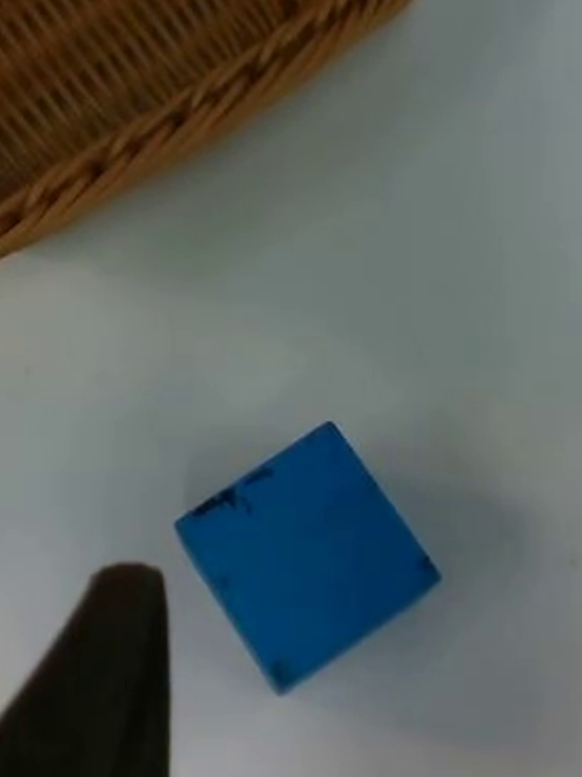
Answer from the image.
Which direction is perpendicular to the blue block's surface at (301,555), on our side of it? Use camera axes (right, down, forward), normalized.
(0.01, -0.25, -0.97)
